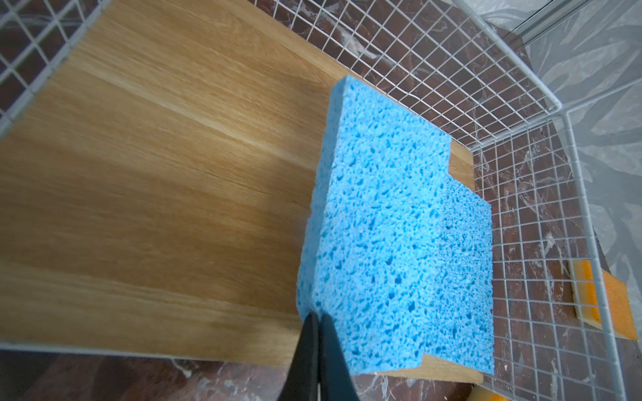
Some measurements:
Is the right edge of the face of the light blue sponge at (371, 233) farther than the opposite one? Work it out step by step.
Normal (right, down, forward): (0.44, -0.02, -0.90)
Result: yep
